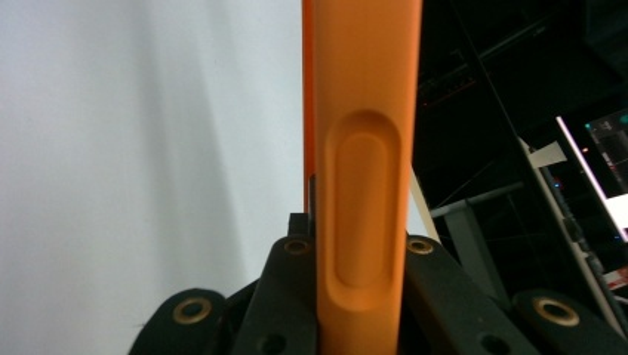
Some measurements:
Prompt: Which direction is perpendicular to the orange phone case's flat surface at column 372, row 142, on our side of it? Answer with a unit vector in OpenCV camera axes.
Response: [-0.04, 0.32, -0.94]

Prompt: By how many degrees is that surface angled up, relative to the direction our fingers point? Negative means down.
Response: -1

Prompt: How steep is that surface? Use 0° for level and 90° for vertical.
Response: 67 degrees

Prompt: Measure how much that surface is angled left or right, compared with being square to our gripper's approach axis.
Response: Left by 3 degrees

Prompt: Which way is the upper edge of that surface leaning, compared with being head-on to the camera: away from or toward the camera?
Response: Toward

